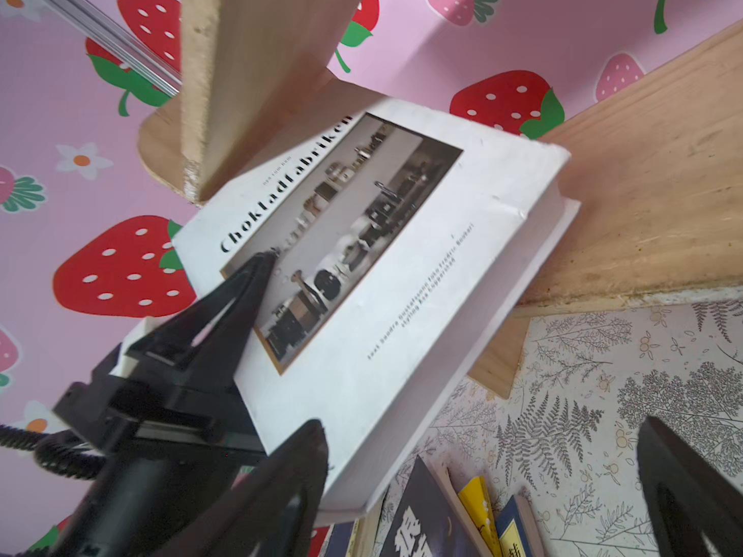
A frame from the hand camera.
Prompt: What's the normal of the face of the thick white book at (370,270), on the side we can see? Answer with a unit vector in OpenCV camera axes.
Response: x=-0.57, y=-0.43, z=-0.70

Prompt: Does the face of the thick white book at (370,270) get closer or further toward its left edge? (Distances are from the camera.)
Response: Further

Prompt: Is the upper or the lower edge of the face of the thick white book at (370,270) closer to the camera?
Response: Lower

